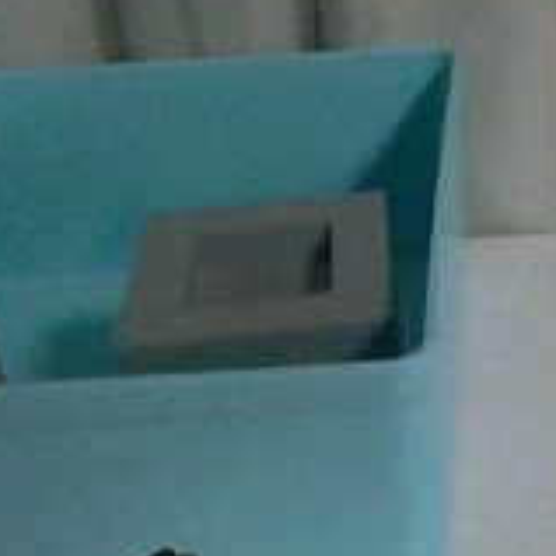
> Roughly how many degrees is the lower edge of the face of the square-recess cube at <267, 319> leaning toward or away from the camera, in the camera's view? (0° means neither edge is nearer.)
toward by 55 degrees
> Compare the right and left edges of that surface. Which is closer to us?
right
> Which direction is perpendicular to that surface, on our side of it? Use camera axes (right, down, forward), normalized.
[-0.13, -0.82, -0.55]
